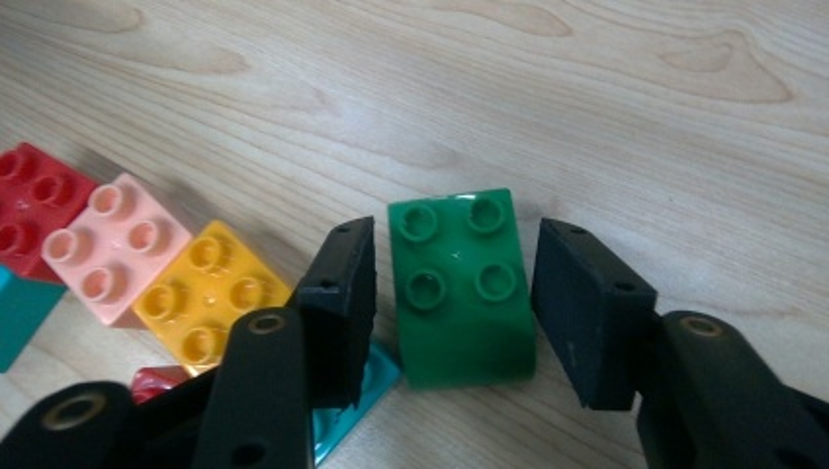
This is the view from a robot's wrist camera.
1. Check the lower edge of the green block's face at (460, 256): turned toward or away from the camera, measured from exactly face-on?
Toward.
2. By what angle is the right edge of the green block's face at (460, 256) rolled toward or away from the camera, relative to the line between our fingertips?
7° toward.
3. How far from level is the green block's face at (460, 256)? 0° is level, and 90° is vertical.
3°.
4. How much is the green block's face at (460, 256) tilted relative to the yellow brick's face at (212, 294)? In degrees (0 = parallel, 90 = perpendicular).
2°.
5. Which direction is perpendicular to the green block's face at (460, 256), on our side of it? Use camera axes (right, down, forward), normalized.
[-0.11, -0.22, -0.97]
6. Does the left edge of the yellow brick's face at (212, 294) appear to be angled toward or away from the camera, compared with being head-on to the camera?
Away.
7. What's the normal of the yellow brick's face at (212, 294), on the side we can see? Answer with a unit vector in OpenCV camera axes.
[-0.10, -0.25, -0.96]
